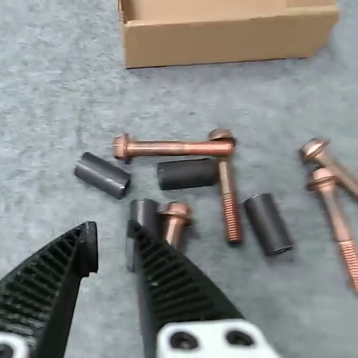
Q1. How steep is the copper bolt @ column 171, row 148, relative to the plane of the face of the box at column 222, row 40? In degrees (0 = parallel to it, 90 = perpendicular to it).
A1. 3 deg

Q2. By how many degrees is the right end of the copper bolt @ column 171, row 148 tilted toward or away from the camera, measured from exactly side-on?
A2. Toward by 1 deg

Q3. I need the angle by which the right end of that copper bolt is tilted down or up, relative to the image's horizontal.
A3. 0 deg

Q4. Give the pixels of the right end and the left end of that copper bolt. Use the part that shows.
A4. column 233, row 148 and column 113, row 149

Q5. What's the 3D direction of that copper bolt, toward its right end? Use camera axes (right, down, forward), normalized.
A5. (1.00, 0.02, 0.00)

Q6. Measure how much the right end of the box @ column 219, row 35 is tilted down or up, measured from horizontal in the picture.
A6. Up by 1 deg

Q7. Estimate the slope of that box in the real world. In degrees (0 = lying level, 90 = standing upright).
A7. 4 deg

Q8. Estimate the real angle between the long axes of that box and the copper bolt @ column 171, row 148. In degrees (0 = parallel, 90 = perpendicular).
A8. 3 deg

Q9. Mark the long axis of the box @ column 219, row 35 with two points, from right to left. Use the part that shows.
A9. column 335, row 35 and column 119, row 37

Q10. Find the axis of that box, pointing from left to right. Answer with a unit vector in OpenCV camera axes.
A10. (1.00, 0.06, 0.01)

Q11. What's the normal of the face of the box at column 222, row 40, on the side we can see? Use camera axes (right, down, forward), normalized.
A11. (0.04, 0.92, -0.38)

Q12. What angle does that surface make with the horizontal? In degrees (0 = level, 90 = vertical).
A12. 88 deg

